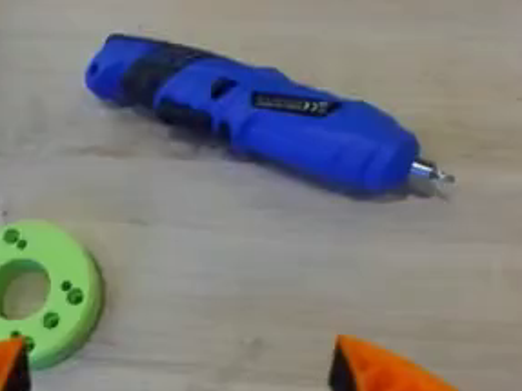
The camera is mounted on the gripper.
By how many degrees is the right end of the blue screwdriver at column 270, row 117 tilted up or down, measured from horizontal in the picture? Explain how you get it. Ends: right column 452, row 185; left column 92, row 51
Result: down by 20 degrees
